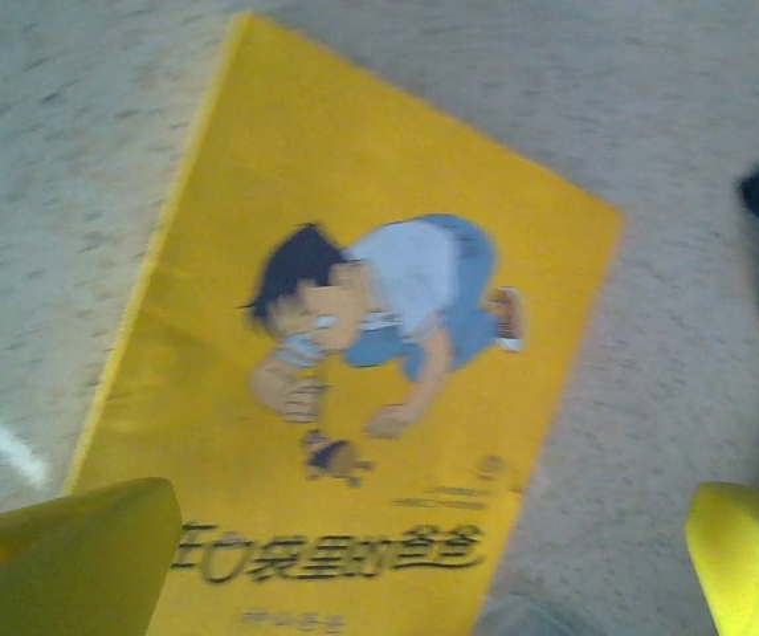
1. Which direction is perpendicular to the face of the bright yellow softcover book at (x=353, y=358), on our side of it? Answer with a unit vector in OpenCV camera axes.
[0.29, 0.12, -0.95]
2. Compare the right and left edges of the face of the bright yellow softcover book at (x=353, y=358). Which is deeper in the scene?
right
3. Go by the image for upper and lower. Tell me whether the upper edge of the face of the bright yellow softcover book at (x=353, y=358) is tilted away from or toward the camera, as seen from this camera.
toward
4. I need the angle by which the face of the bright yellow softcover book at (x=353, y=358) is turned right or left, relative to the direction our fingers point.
right by 24 degrees
